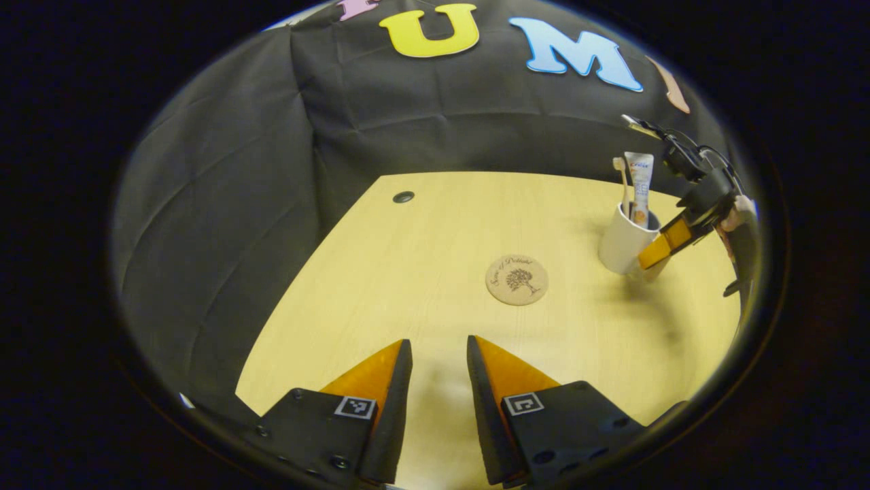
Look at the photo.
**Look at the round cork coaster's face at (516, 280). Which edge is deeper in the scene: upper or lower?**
upper

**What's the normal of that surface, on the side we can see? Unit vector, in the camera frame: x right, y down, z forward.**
x=-0.17, y=-0.69, z=-0.70

